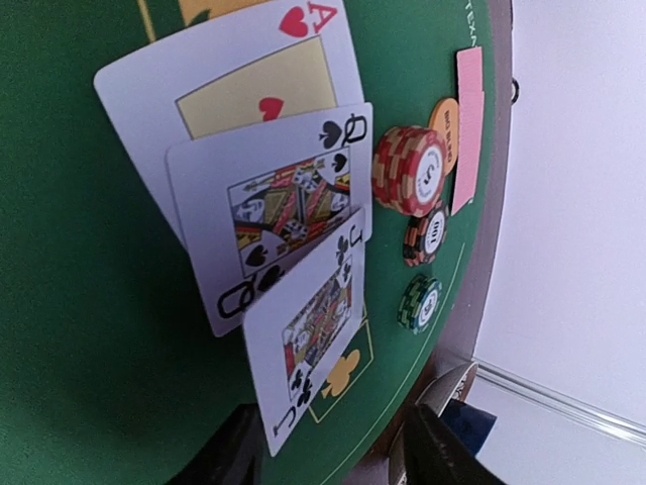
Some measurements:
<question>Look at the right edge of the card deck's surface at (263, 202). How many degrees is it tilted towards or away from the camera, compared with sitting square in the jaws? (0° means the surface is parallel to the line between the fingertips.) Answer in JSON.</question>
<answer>{"direction": "away", "degrees": 49}</answer>
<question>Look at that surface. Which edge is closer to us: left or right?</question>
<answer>Left.</answer>
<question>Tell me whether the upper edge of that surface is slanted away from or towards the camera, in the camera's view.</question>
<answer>Towards.</answer>
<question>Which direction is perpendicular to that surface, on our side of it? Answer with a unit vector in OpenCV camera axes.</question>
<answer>[0.74, 0.29, -0.61]</answer>
